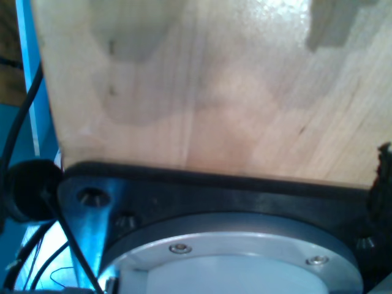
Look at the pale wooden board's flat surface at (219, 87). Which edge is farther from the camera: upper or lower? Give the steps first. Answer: Normal (right, down, forward): (-0.02, 0.71, -0.70)
Result: lower
